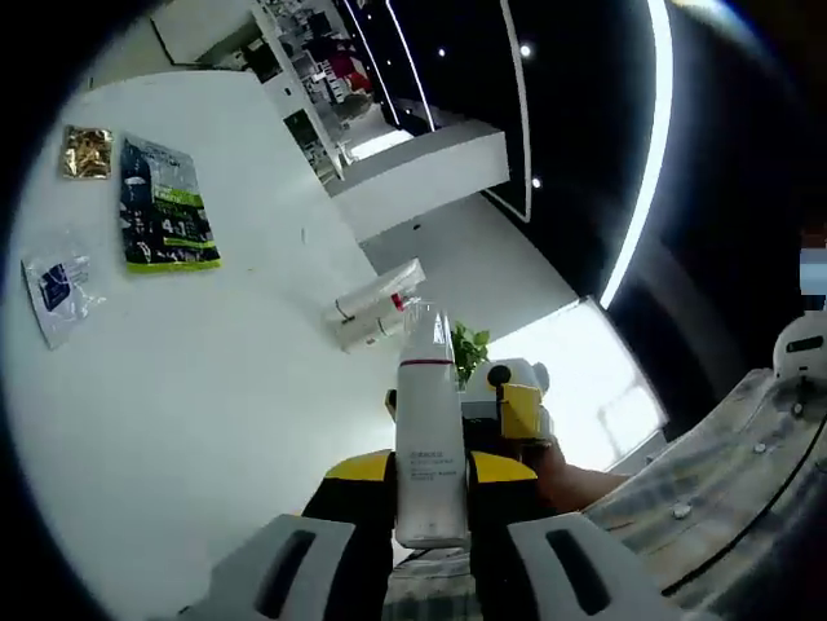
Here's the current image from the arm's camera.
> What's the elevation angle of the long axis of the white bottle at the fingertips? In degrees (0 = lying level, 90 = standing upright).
18°
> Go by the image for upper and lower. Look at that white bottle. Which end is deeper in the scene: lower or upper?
Upper
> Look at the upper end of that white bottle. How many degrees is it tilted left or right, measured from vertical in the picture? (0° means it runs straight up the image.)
0°
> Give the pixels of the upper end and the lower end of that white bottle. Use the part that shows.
(x=429, y=304) and (x=429, y=548)
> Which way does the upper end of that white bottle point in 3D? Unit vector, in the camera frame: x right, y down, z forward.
[0.03, -0.75, 0.66]
